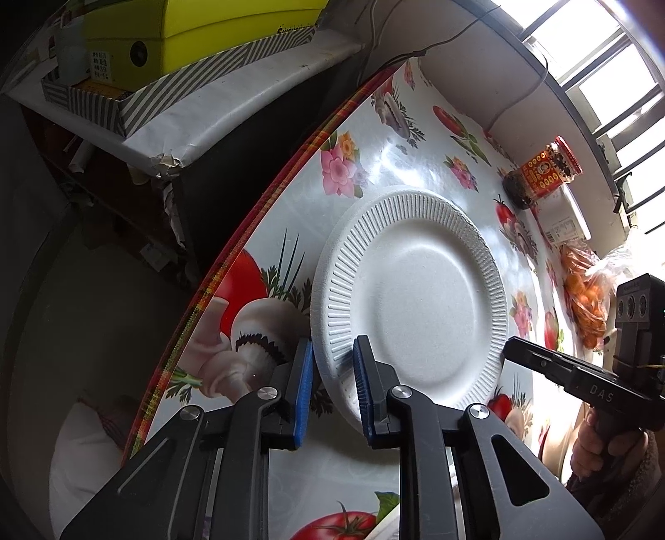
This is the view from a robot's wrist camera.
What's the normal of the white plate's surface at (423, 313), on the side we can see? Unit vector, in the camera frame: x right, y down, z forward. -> (0.40, -0.25, -0.88)
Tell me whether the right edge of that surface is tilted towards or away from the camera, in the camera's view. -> away
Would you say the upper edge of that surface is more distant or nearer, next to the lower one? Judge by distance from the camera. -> more distant
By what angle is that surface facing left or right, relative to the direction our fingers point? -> right by 26 degrees
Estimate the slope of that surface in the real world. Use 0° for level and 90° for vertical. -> 5 degrees
